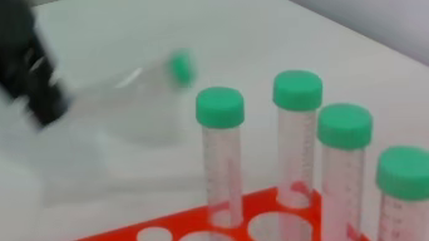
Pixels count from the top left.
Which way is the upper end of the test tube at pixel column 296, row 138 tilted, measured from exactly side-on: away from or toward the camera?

Toward the camera

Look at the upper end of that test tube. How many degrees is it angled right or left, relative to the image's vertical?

Right by 2°

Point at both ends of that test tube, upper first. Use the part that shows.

column 298, row 70 and column 294, row 207

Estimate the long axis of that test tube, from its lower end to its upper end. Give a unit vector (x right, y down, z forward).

[-0.01, -0.83, -0.55]

